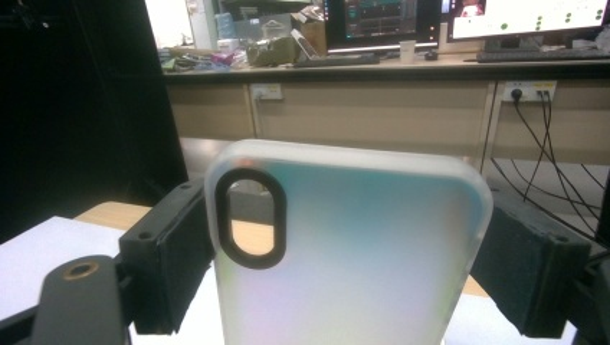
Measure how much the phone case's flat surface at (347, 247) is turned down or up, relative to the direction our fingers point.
6 degrees down
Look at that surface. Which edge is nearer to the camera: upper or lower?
Upper
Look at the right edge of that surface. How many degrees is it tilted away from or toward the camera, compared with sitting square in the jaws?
6 degrees toward
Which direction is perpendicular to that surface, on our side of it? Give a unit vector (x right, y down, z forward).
(-0.10, 0.40, -0.91)
